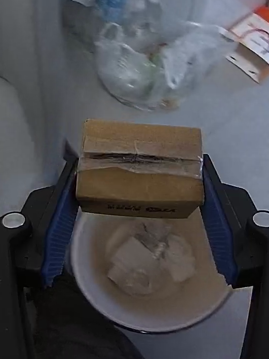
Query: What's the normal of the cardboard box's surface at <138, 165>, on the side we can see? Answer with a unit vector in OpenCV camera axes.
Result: [0.06, -0.34, -0.94]
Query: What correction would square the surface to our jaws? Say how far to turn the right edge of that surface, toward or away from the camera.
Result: turn it 3° toward the camera
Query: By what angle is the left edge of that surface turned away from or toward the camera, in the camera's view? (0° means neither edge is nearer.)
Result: 4° toward the camera
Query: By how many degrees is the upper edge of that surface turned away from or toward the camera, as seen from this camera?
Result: 23° away from the camera
